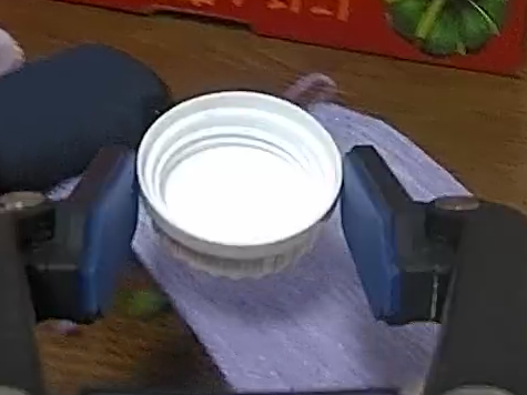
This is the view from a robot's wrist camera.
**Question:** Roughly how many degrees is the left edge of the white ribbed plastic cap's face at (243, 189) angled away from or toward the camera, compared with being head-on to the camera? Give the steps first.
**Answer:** Normal (right, down, forward): [0.01, -0.57, -0.82]
Result: away from the camera by 1°

